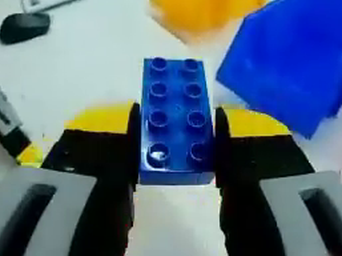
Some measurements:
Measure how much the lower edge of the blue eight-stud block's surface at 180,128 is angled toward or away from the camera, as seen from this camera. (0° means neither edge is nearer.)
27 degrees toward the camera
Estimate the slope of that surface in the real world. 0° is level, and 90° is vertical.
16 degrees
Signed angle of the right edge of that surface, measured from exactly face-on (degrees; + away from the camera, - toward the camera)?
6
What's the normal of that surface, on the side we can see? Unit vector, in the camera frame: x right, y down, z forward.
[0.06, -0.46, -0.89]
